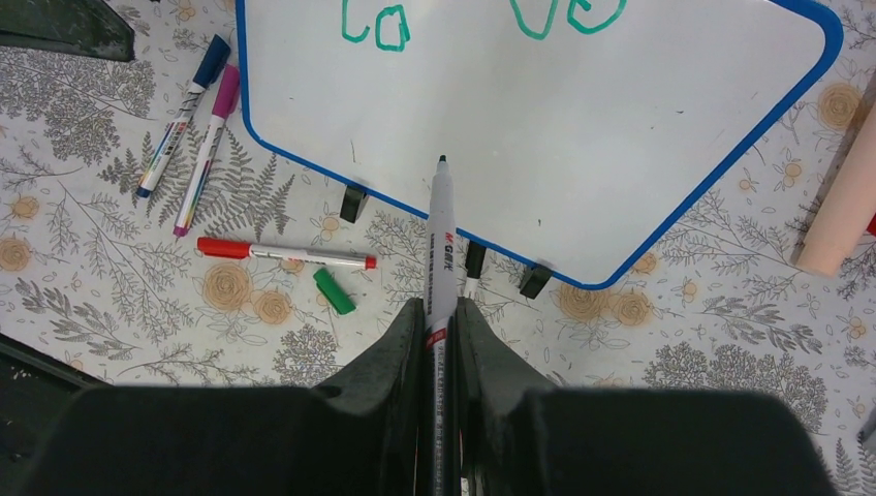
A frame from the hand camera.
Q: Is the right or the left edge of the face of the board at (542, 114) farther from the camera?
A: The left edge.
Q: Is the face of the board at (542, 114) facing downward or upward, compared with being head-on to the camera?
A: Downward.
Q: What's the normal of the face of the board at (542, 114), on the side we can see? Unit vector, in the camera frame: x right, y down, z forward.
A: [-0.30, 0.68, -0.67]
